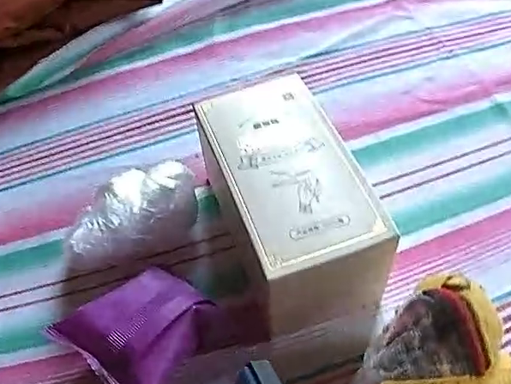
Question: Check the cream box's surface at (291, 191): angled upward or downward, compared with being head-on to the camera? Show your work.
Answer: Normal (right, down, forward): (-0.06, -0.62, -0.78)
Result: Up.

